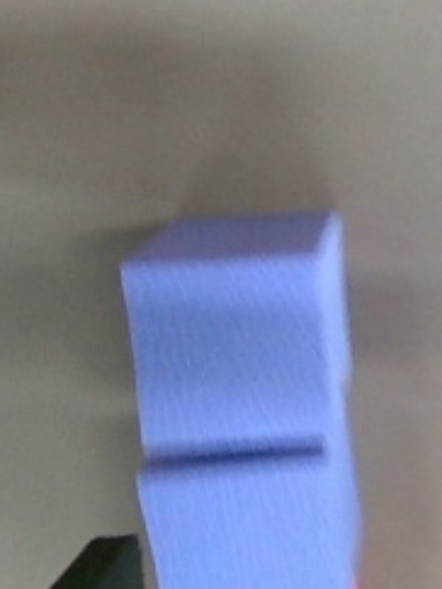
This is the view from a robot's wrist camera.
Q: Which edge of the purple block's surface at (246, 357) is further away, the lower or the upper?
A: Lower
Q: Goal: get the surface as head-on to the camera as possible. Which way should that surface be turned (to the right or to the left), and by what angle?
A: Turn it 8 degrees right
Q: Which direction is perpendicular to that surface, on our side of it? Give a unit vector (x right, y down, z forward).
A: x=-0.16, y=0.33, z=-0.93
